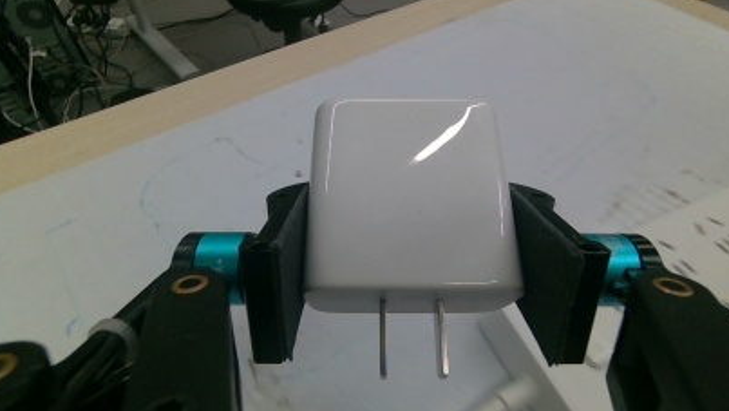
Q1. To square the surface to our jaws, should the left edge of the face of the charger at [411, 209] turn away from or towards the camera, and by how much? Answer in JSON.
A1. {"turn": "none", "degrees": 0}

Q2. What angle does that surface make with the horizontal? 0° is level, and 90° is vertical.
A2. 14°

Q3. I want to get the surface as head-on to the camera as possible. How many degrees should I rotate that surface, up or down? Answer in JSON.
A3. {"turn": "down", "degrees": 24}

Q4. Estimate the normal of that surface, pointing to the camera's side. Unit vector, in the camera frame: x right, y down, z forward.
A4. [-0.02, -0.42, -0.91]

